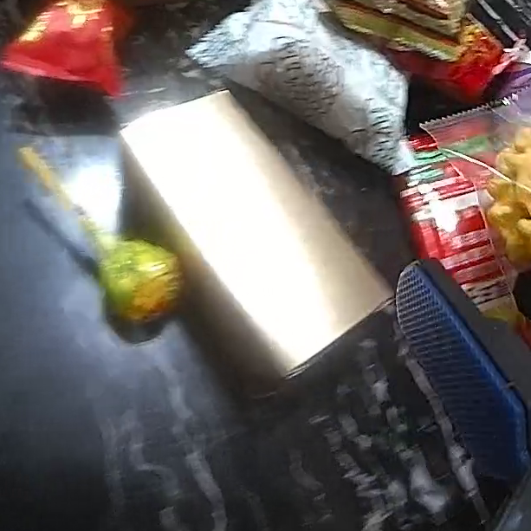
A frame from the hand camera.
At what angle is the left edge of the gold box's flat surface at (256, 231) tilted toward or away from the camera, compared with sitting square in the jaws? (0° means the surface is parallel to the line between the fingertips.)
Toward by 5°.

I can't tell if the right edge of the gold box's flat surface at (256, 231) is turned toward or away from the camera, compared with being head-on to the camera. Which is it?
Away.

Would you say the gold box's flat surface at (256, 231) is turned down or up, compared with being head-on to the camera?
Up.

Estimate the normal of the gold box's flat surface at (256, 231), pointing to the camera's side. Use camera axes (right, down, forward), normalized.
[0.24, -0.38, -0.89]

